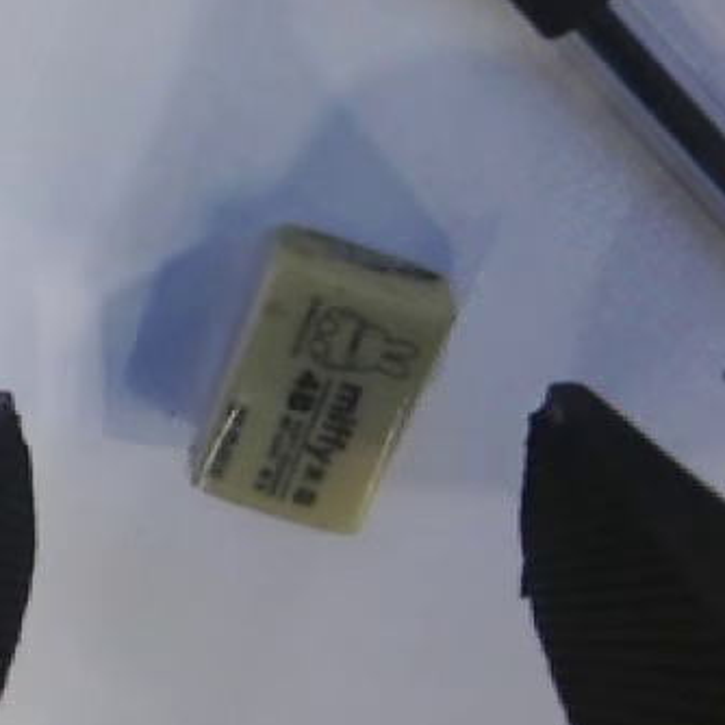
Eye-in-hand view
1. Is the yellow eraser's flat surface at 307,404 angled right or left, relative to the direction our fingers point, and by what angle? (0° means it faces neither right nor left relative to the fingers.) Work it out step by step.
Normal (right, down, forward): [0.03, 0.48, -0.88]
Fingers: [-0.09, -0.55, 0.83]
Result: 4 deg left.
